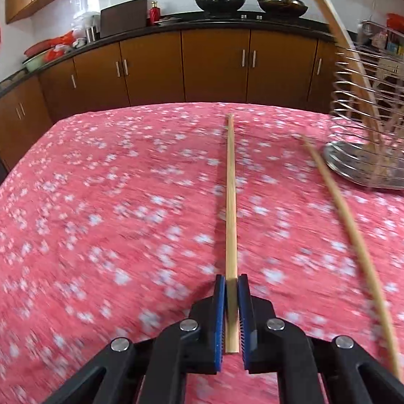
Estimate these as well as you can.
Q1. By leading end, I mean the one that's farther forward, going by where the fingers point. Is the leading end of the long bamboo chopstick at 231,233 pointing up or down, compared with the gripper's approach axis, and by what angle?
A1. Up by 37°

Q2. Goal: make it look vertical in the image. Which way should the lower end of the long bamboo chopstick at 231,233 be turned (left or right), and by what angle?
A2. 0°

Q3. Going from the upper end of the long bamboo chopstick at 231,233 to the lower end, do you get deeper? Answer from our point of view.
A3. No

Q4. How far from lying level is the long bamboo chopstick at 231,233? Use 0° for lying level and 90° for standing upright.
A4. 1°

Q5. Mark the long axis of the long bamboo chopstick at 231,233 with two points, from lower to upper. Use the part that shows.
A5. 232,352 and 230,114

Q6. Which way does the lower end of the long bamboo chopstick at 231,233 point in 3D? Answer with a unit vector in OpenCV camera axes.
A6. (-0.08, 0.72, -0.69)

